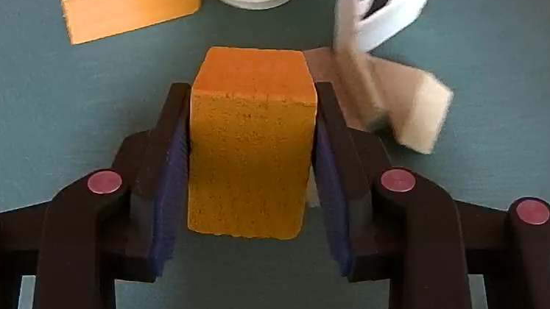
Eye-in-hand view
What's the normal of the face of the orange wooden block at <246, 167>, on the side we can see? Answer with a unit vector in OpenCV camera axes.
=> (0.00, 0.51, -0.86)
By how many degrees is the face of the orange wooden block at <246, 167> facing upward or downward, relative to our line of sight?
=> 32° downward
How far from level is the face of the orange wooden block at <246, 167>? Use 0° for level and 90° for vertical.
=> 54°
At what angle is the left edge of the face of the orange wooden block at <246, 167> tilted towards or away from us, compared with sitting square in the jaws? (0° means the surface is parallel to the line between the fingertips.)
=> 3° away from us
